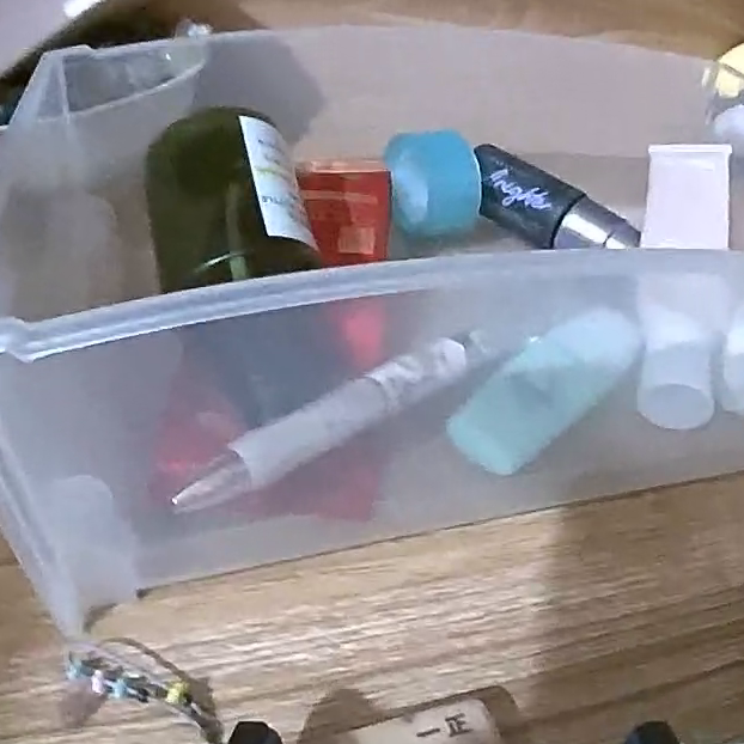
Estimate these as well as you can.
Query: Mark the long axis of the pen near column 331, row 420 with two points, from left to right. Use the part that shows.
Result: column 174, row 508 and column 492, row 339
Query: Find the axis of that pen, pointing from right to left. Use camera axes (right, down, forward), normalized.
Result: (-0.88, 0.46, 0.10)
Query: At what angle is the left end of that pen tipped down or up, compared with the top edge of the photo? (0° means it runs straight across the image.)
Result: Down by 28 deg.
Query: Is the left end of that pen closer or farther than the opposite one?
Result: Farther.
